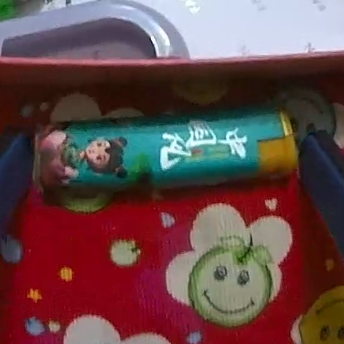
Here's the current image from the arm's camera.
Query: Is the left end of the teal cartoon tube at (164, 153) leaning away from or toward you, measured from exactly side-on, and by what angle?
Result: 3 degrees toward
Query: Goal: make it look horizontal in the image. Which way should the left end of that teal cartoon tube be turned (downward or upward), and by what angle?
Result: turn it 4 degrees up
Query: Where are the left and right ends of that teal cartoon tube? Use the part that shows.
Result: (33, 157) and (294, 138)
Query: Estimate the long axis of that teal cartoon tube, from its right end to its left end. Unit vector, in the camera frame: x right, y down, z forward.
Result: x=-1.00, y=0.08, z=-0.06
